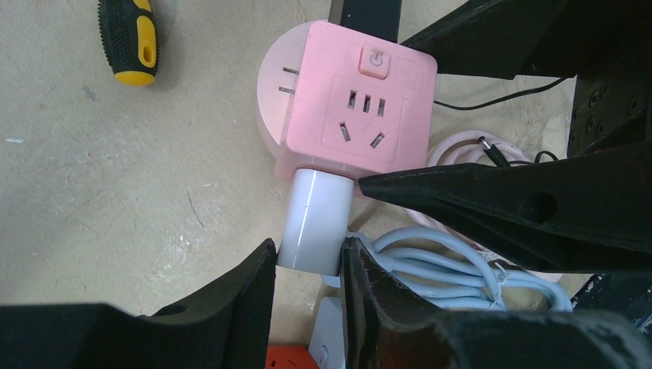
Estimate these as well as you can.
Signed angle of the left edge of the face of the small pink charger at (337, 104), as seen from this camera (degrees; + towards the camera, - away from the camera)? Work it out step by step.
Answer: Normal (right, down, forward): (0.20, -0.13, -0.97)
Result: 14
